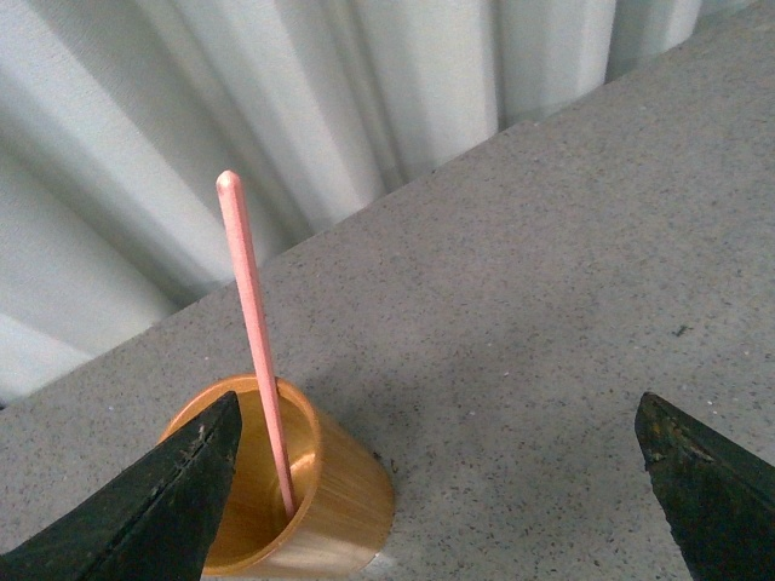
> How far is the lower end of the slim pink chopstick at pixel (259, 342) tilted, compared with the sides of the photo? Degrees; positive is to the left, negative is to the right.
-11
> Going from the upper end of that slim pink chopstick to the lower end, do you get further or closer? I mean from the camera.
further
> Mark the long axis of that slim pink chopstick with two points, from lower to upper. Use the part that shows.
(292, 517) and (227, 171)
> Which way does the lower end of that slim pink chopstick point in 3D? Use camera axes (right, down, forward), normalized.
x=0.03, y=0.88, z=0.47
